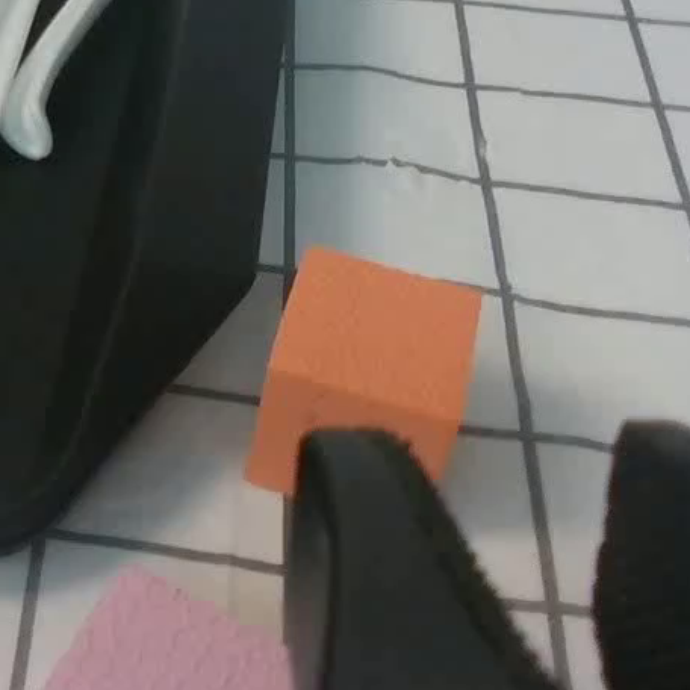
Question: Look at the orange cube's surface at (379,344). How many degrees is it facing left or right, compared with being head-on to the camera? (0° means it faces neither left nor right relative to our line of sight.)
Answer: 5 degrees right

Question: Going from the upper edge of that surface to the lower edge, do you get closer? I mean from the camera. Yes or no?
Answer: Yes

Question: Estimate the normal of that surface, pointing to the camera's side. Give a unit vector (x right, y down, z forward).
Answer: x=0.06, y=-0.64, z=-0.77

